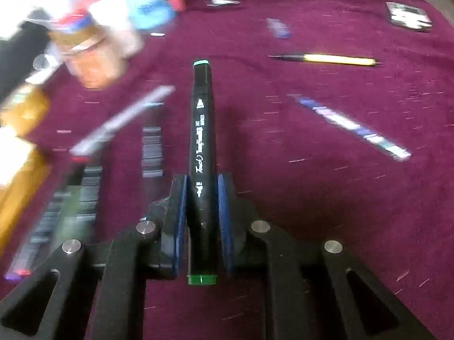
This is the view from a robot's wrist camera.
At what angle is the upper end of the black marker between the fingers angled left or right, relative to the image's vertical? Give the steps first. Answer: Ends: upper <201, 60>; lower <203, 284>
Result: 0°.
